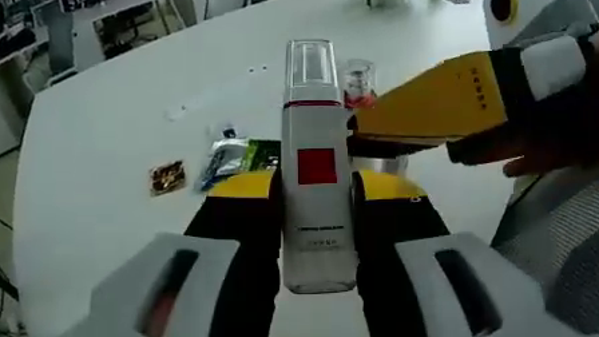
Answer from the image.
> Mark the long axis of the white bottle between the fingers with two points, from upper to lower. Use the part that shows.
column 310, row 40 and column 322, row 292
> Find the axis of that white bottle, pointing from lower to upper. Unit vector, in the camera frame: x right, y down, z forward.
[-0.02, -0.97, 0.23]
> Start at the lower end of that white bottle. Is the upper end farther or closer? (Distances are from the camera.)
Farther
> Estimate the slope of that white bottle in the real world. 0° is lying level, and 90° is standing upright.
29°
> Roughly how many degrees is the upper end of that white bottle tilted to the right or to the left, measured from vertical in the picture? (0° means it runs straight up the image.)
To the left by 3°
